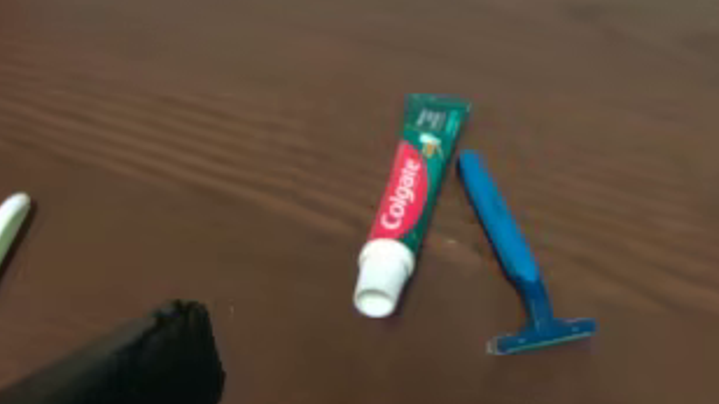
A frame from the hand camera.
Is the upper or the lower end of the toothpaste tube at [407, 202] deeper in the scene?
upper
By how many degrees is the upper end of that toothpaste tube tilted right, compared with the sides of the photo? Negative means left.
18
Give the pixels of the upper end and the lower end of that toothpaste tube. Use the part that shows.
[442, 95] and [371, 316]
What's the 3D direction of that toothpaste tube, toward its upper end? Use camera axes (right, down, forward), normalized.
x=0.24, y=-0.63, z=0.74
